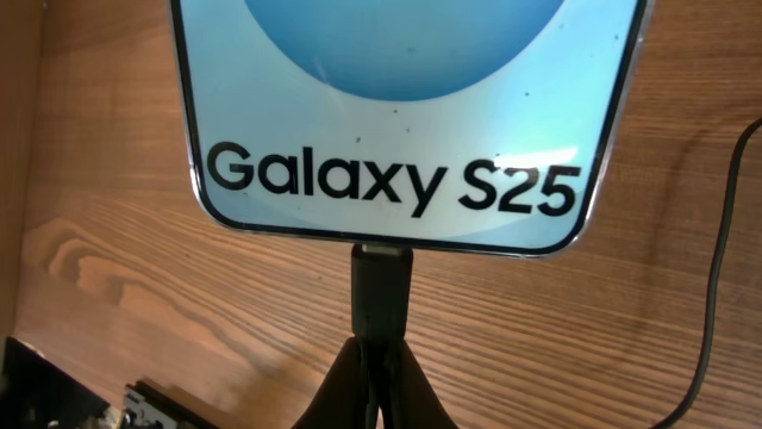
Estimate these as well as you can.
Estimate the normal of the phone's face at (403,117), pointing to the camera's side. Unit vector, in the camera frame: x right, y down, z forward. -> [-0.11, 0.37, -0.92]
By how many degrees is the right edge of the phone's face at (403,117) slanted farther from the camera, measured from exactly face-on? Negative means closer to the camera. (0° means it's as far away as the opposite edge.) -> -3
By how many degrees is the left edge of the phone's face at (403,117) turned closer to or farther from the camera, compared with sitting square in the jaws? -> 6 degrees farther from the camera
